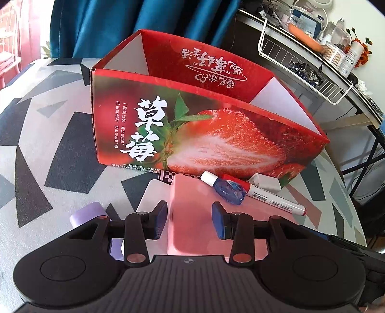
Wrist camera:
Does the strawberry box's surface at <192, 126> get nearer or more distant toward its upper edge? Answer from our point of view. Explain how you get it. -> Normal (right, down, forward): (0.05, 0.74, -0.67)
Result: Nearer.
